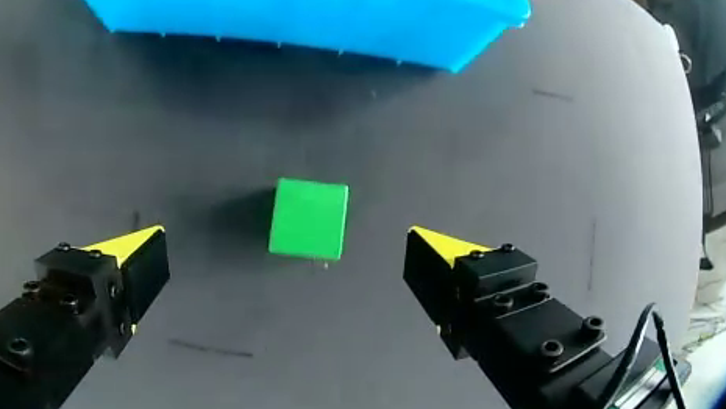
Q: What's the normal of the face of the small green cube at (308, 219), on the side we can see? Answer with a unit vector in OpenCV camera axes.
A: x=0.27, y=-0.05, z=-0.96
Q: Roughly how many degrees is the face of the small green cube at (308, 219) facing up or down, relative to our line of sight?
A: 0°
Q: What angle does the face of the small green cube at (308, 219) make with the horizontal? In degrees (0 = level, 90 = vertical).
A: 1°
